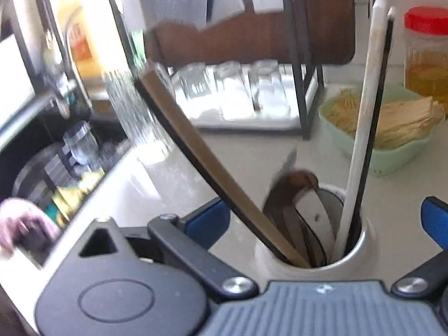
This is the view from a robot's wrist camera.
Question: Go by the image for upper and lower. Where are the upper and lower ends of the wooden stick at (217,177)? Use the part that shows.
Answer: (142,74) and (304,271)

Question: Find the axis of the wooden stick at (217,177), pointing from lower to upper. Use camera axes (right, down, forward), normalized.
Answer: x=-0.57, y=-0.71, z=-0.41

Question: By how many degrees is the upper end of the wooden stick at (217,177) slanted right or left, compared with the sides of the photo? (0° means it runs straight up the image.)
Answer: 39 degrees left

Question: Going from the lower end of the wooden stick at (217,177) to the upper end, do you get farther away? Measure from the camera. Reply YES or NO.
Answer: NO

